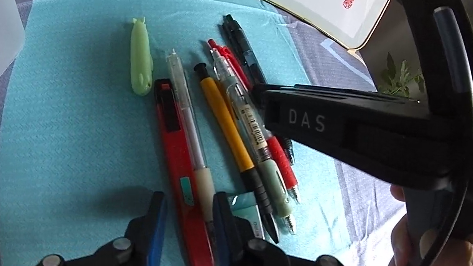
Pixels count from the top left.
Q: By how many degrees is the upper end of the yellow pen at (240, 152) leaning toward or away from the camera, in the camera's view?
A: 8 deg away
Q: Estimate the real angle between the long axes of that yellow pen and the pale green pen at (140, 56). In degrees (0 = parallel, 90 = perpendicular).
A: 14 deg
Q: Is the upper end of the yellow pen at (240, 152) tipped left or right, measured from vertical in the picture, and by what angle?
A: 25 deg left
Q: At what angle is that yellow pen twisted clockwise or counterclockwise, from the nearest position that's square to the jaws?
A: 26 deg counterclockwise
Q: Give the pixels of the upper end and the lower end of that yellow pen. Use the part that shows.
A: (197, 64) and (278, 242)
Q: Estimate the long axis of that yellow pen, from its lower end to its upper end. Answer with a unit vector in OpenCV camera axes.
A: (-0.42, -0.89, 0.19)
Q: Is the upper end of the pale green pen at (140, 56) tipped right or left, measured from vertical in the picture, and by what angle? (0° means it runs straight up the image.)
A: 3 deg left
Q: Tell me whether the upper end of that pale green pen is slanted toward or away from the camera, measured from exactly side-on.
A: Away
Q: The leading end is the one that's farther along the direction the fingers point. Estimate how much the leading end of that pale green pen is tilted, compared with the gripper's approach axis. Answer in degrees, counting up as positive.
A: 56
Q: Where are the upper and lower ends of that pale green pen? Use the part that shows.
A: (139, 17) and (142, 95)
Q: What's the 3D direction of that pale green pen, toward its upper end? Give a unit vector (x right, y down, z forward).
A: (-0.21, -0.92, 0.31)
